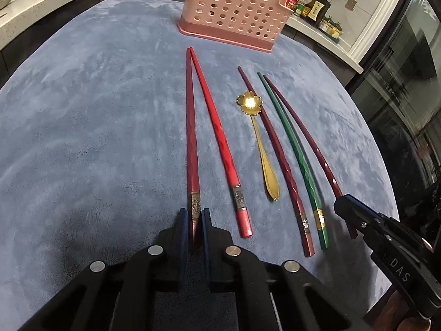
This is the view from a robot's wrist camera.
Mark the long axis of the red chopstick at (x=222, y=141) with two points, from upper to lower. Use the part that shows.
(x=190, y=47) and (x=248, y=237)
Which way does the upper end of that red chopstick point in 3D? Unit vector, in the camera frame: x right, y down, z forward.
(-0.23, -0.88, 0.41)
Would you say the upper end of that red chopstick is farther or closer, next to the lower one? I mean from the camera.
Farther
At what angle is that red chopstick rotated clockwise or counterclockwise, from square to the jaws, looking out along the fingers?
CCW by 14 deg
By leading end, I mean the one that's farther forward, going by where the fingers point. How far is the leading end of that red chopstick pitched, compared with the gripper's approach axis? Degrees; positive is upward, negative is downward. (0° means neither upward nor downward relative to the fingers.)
48
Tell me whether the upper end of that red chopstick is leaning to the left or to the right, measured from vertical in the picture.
Left
